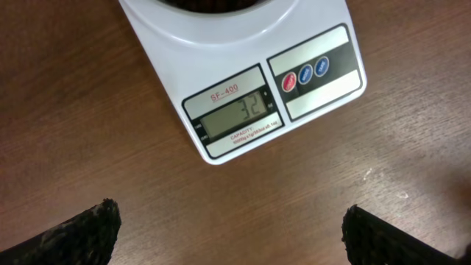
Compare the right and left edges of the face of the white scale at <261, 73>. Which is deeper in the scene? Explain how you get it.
Normal (right, down, forward): [0.13, 0.27, -0.95]
Result: The right edge
